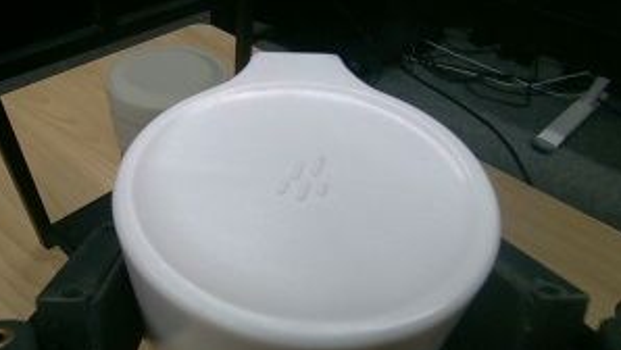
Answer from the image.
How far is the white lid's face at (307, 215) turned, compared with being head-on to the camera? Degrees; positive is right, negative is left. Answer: 8
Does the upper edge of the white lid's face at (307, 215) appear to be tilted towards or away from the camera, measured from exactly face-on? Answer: away
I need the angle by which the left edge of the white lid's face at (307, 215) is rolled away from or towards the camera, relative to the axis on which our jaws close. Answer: away by 1 degree
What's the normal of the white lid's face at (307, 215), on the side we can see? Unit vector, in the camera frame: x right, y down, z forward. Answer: [0.11, -0.68, -0.73]
